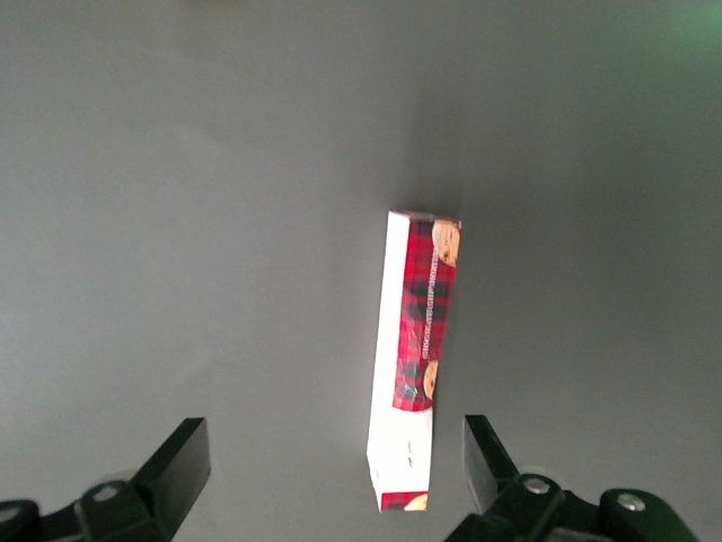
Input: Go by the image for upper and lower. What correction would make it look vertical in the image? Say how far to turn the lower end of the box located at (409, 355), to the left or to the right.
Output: turn it 5° to the right
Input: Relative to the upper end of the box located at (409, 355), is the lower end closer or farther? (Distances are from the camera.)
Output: farther
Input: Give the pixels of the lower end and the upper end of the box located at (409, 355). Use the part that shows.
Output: (395, 512) and (421, 212)
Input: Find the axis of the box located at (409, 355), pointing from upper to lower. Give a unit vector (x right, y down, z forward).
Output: (-0.06, 0.99, 0.15)
